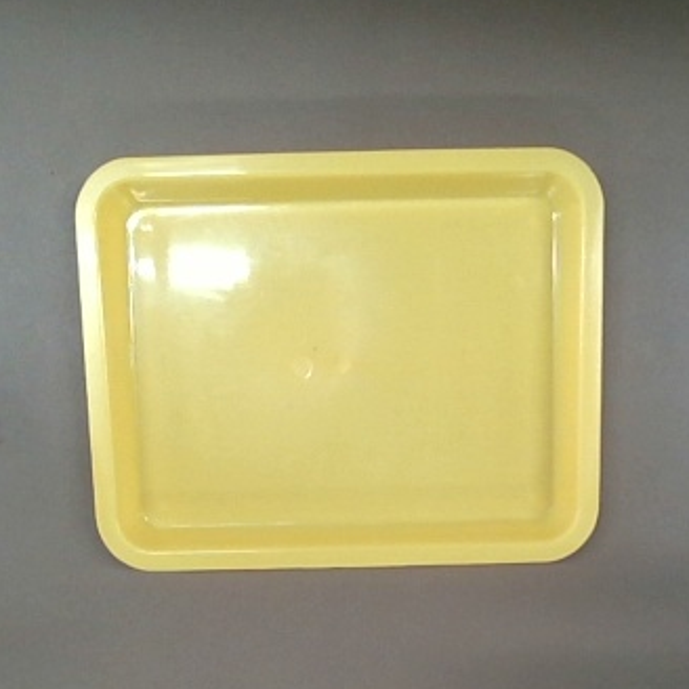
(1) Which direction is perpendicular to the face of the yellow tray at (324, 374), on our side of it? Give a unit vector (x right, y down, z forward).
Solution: x=-0.02, y=-0.03, z=-1.00
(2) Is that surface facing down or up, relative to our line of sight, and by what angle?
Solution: 0°
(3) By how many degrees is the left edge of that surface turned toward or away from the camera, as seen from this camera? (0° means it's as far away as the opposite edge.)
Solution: 3° away from the camera
